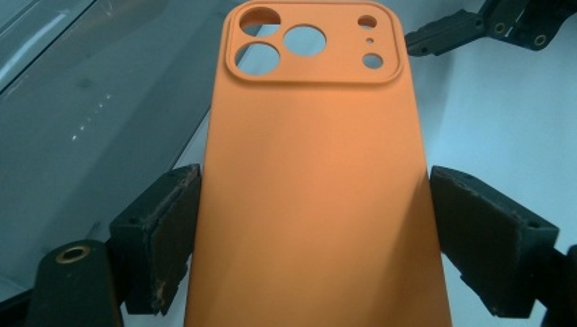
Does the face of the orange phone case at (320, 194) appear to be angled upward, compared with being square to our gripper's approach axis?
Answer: yes
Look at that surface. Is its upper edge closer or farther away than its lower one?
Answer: farther away
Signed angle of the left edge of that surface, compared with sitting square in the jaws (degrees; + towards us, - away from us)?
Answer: 0
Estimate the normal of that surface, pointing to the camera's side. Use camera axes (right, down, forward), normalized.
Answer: (0.00, -0.34, -0.94)
